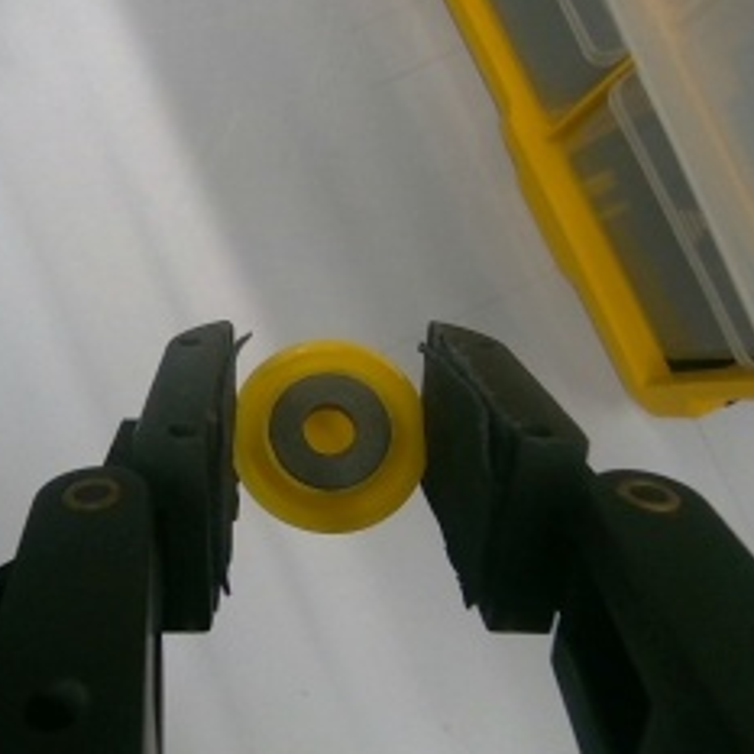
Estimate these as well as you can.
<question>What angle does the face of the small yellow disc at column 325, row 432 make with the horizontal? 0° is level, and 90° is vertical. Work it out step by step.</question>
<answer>Normal (right, down, forward): (0.09, 0.09, -0.99)
Up: (0.18, -0.03, -0.98)
Result: 9 degrees</answer>
